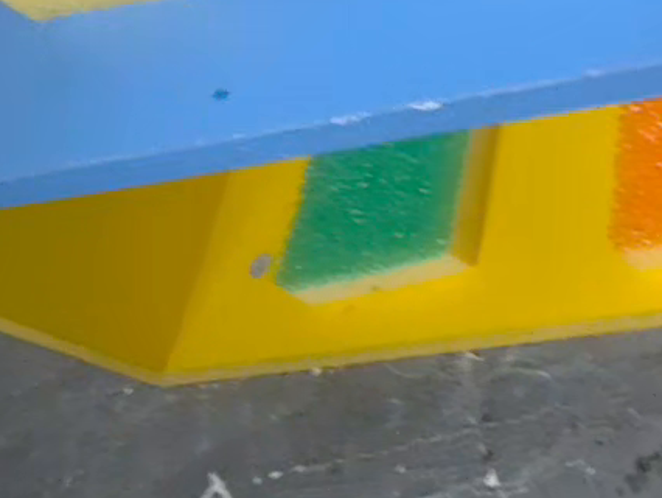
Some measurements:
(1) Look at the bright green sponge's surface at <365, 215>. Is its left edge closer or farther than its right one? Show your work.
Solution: Normal (right, down, forward): (-0.65, -0.36, -0.67)
Result: farther
